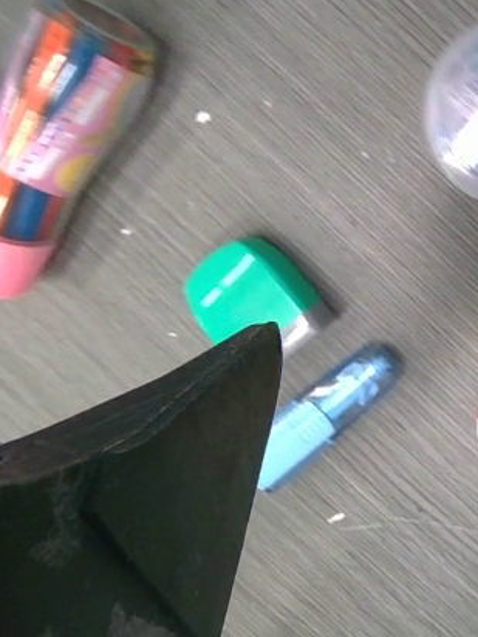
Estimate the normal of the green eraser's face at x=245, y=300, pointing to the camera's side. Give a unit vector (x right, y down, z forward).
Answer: (-0.41, 0.21, -0.89)
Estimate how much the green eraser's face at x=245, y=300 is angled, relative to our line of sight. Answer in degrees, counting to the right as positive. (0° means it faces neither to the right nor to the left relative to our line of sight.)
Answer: -24
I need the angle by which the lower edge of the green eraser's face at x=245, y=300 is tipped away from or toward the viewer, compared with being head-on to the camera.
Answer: away by 12 degrees
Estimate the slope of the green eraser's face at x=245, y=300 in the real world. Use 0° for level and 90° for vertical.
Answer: 3 degrees
